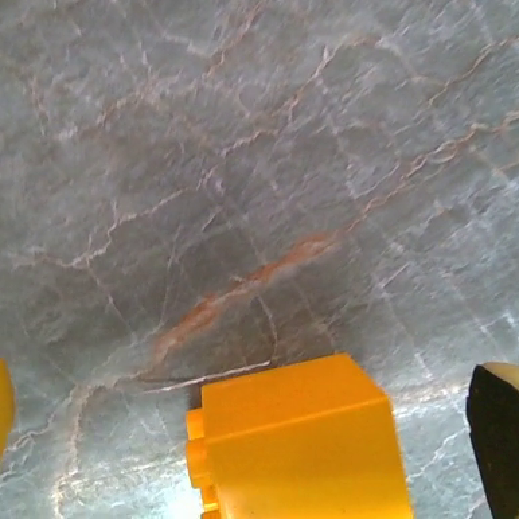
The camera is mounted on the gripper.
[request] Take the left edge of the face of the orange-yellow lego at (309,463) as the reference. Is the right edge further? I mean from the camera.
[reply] yep
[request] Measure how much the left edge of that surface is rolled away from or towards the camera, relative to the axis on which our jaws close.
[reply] towards by 4°
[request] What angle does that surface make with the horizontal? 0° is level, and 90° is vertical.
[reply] 3°
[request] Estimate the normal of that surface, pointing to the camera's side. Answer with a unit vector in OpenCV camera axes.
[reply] (0.11, 0.07, -0.99)
